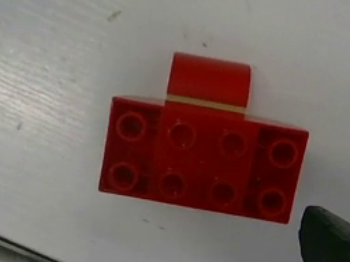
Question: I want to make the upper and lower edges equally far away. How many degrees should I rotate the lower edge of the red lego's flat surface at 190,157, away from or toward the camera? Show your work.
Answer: Normal (right, down, forward): [-0.07, 0.19, -0.98]
Result: Turn it 14° toward the camera.

